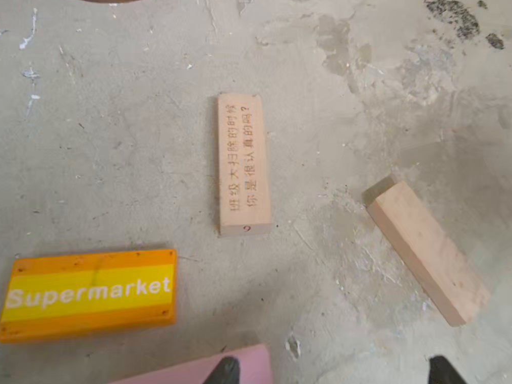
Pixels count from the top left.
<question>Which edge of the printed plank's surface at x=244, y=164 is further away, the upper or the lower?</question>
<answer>the upper edge</answer>
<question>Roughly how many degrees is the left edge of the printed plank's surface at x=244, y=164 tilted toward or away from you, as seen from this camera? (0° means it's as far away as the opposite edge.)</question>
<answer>toward me by 3 degrees</answer>
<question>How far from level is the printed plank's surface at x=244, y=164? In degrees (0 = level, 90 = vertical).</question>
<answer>0 degrees</answer>
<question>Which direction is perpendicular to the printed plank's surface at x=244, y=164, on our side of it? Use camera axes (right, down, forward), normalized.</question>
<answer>x=0.07, y=-0.44, z=-0.90</answer>
